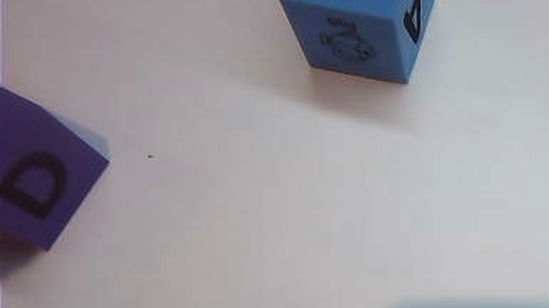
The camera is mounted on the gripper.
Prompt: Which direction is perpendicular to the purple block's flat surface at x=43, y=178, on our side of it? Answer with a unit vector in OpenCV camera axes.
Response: (0.78, 0.37, -0.50)

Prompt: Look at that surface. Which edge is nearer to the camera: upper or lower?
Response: The upper edge

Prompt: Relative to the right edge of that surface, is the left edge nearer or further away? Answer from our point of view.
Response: Nearer

